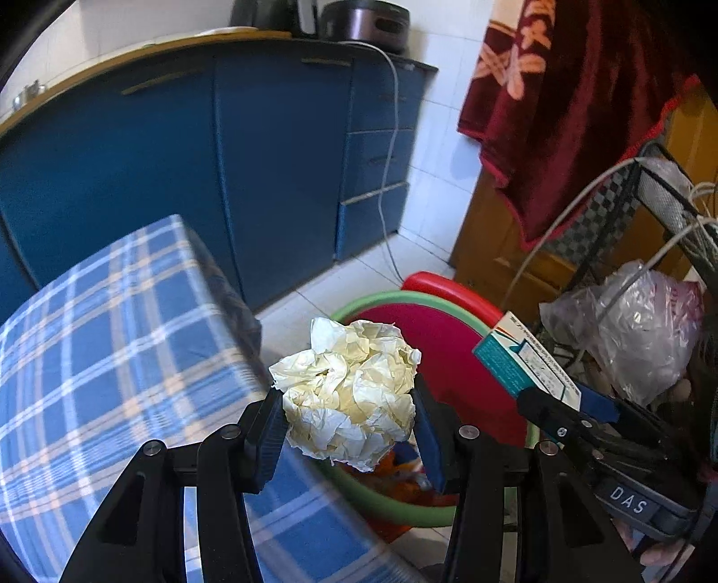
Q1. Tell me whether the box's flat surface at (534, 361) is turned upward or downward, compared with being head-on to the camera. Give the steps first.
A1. Normal (right, down, forward): x=0.37, y=-0.68, z=-0.63
Result: Up.

